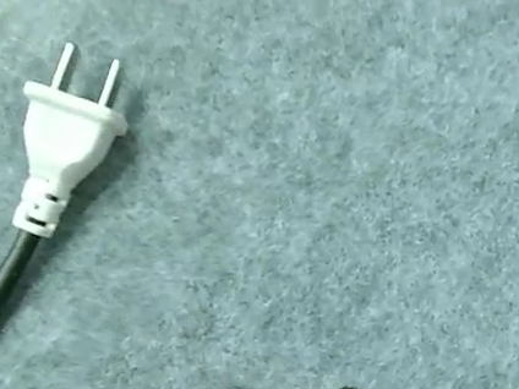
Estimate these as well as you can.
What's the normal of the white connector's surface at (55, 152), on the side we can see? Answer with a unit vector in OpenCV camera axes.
[-0.13, -0.12, -0.98]
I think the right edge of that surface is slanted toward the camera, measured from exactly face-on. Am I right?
Yes.
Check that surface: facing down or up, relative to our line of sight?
Up.
